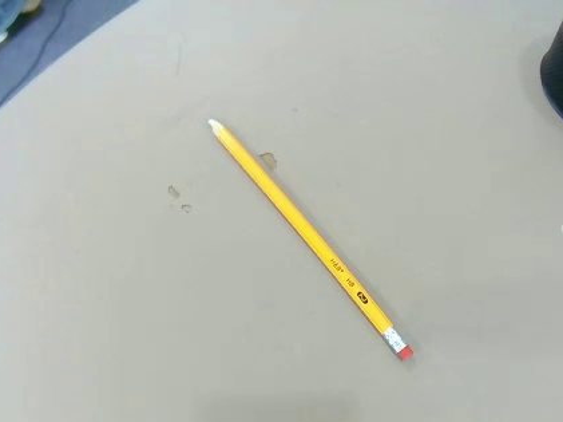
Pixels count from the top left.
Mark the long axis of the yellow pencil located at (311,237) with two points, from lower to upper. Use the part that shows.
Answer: (409,357) and (210,119)
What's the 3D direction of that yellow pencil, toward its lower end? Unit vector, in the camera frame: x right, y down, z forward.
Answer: x=0.59, y=0.71, z=-0.38
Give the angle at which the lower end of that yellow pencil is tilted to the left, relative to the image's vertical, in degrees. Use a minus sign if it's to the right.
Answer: -40
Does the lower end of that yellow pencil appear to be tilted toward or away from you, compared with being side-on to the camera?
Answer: Toward
